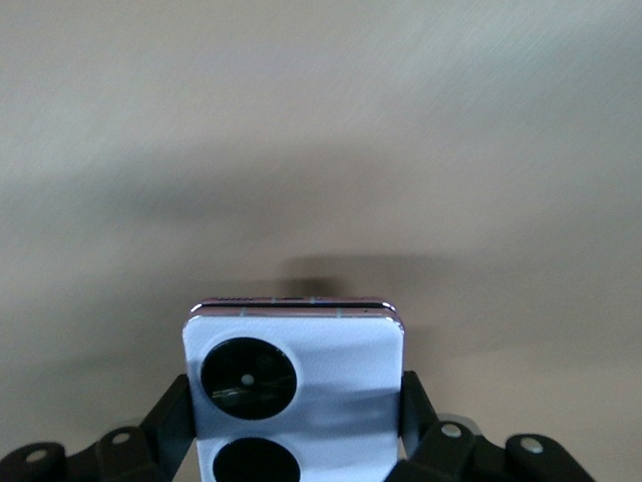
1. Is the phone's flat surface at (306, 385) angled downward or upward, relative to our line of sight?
downward
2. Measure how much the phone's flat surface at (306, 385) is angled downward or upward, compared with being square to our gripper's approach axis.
7° downward
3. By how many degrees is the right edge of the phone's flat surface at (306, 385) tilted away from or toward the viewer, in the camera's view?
3° toward the viewer
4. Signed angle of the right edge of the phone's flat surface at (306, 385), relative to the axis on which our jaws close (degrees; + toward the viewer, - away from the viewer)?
1
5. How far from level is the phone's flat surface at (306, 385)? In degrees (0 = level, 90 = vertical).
4°
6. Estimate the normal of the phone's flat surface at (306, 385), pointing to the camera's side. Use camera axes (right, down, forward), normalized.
[-0.01, 0.24, -0.97]
